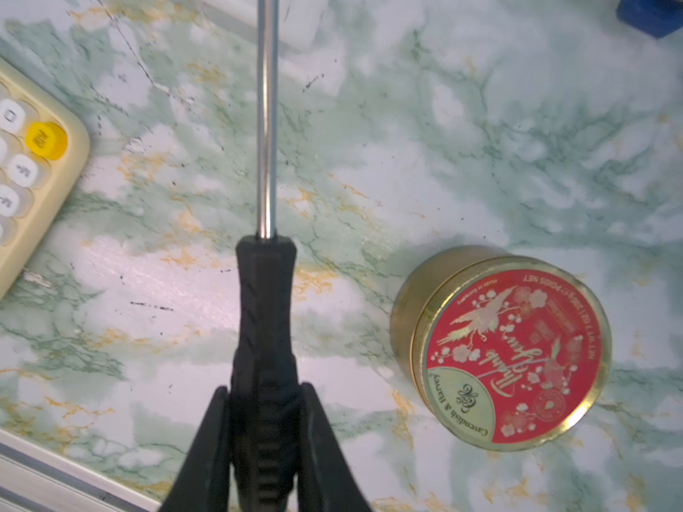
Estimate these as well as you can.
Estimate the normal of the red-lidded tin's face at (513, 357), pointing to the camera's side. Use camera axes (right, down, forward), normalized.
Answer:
[0.25, 0.22, -0.94]
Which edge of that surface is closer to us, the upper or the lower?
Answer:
Upper.
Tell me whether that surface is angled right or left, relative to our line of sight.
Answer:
Right.
